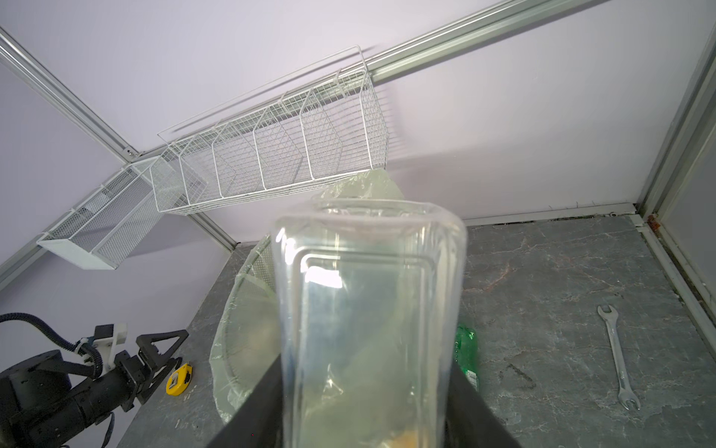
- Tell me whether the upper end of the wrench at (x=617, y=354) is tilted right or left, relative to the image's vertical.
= left
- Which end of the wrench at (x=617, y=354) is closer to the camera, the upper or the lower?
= lower
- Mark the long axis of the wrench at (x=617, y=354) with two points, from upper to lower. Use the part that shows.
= (x=606, y=304) and (x=631, y=411)
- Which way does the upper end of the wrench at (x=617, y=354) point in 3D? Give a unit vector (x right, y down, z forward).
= (0.34, -0.76, 0.55)
